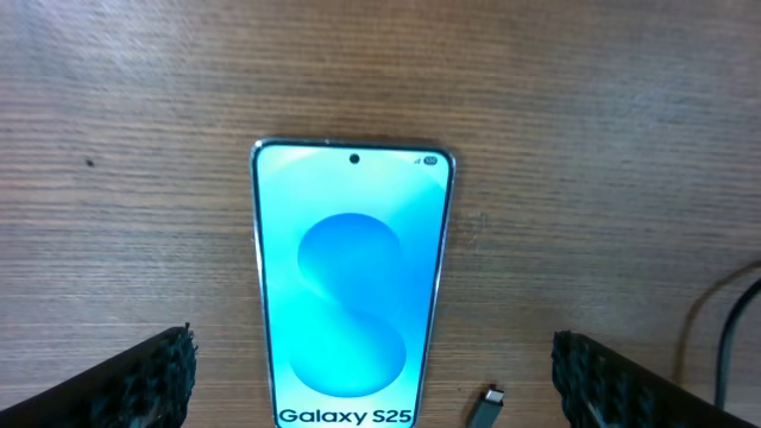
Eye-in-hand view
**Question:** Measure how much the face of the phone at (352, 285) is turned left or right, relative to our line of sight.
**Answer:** 0°.

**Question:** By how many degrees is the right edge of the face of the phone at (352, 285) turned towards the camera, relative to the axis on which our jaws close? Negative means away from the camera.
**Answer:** -4

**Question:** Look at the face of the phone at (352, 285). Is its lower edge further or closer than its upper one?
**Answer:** Further.

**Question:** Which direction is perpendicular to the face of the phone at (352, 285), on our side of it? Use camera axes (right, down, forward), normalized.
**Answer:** x=0.07, y=0.41, z=-0.91

